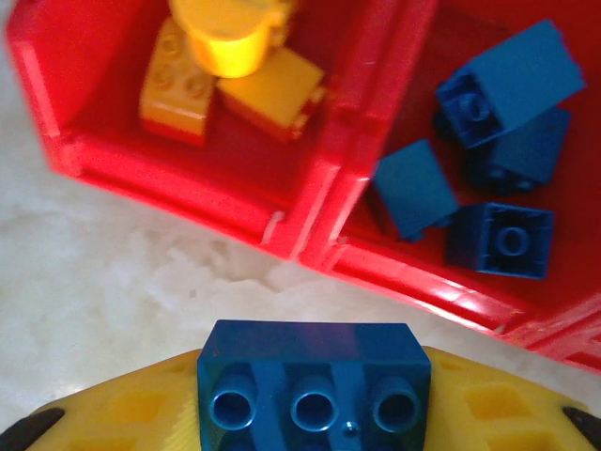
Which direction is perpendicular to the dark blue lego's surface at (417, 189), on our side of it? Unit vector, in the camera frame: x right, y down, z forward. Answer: [0.07, -0.01, -1.00]
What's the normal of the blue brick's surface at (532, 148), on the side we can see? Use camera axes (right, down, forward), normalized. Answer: [0.06, -0.03, -1.00]
